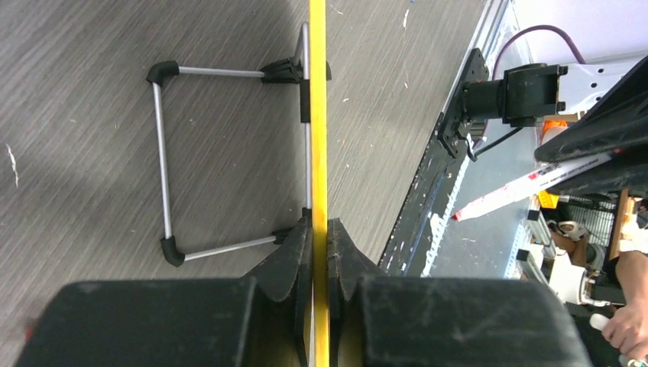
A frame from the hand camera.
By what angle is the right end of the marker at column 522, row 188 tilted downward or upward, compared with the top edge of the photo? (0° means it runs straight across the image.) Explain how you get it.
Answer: Ends: right column 609, row 151; left column 452, row 218
Result: up by 23 degrees
